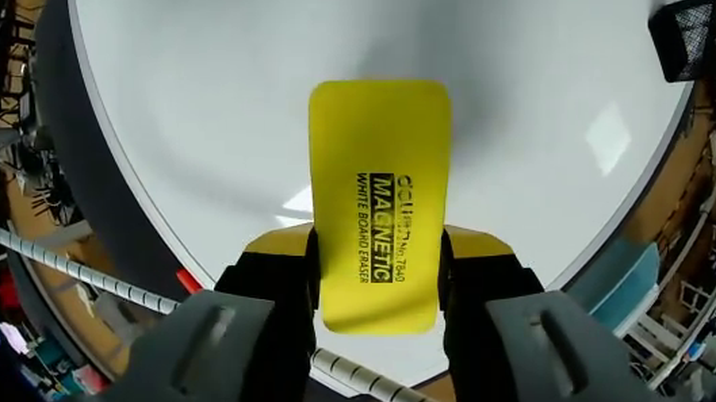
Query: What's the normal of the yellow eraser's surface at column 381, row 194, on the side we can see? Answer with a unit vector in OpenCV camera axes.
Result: [-0.09, 0.29, -0.95]
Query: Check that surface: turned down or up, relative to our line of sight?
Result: Down
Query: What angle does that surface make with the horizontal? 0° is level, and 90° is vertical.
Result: 3 degrees
